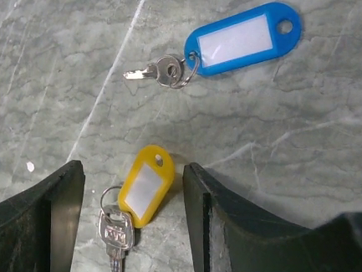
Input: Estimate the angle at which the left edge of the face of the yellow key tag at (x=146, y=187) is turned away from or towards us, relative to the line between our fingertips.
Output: 41° away from us
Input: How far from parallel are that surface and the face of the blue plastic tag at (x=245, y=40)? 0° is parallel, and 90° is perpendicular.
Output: 14°
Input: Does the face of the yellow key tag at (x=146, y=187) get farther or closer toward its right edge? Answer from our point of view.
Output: closer
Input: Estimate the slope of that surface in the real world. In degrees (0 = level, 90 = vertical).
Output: 11°
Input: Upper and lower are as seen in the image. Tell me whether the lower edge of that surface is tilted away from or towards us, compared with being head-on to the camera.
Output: away from us
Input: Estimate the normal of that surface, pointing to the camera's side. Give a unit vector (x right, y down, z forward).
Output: x=-0.57, y=0.16, z=-0.81
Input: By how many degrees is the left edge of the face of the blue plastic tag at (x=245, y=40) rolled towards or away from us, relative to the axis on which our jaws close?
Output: 29° away from us
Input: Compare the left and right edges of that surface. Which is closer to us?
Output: the right edge
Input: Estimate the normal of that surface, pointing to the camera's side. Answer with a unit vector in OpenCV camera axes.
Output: x=-0.39, y=0.05, z=-0.92
